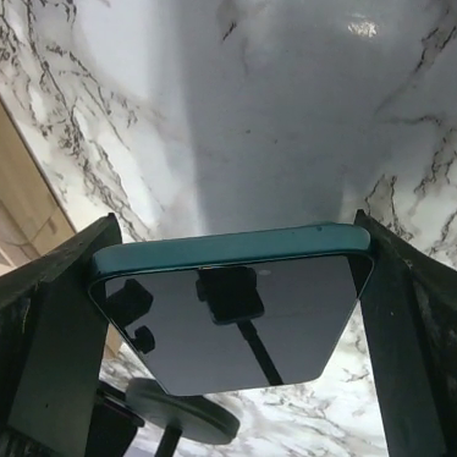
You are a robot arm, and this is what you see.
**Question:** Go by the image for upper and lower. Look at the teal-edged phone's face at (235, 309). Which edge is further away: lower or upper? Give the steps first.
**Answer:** Normal (right, down, forward): [0.05, 0.86, -0.51]
Result: Lower

